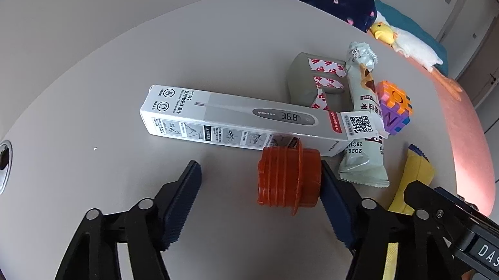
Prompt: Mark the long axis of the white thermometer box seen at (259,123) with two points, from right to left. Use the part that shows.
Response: (378,135) and (140,110)

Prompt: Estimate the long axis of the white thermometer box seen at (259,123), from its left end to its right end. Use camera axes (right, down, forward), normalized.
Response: (0.99, 0.10, 0.06)

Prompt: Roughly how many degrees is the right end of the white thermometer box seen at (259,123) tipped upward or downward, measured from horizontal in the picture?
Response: Down by 6°

